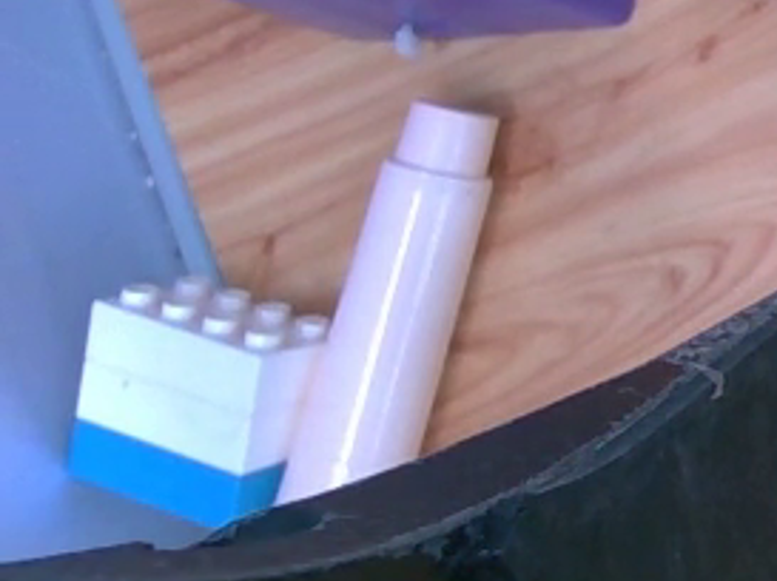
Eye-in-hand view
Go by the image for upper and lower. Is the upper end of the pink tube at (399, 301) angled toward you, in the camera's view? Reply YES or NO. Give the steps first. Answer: Ends: upper (455, 109); lower (338, 508)
Axis, lower to upper (right, down, forward): x=0.21, y=-0.96, z=-0.20
Result: YES
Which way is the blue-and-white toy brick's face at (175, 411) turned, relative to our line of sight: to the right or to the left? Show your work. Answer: Normal (right, down, forward): x=-0.70, y=0.12, z=-0.71
Result: to the left
